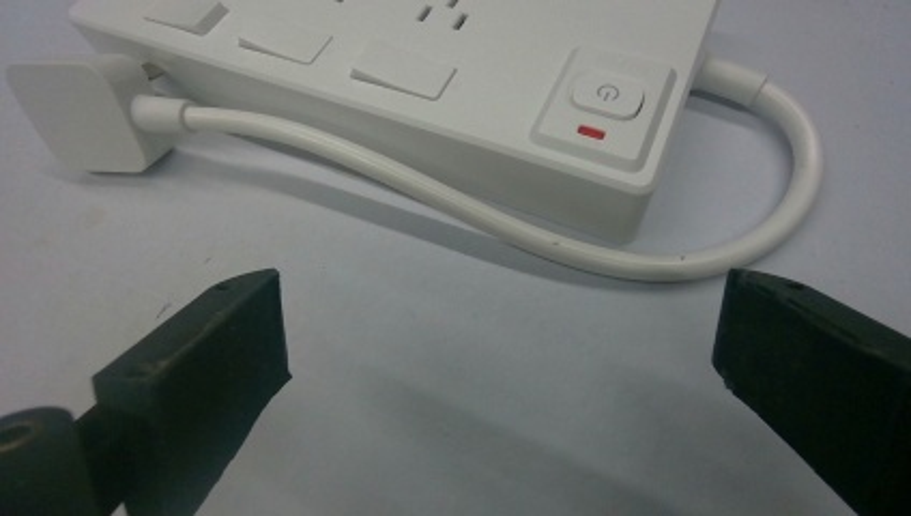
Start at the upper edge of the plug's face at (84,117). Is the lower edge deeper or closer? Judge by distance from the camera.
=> Deeper.
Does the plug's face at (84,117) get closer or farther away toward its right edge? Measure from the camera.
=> Closer.
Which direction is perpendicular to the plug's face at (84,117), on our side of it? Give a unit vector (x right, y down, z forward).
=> [-0.12, 0.61, -0.79]
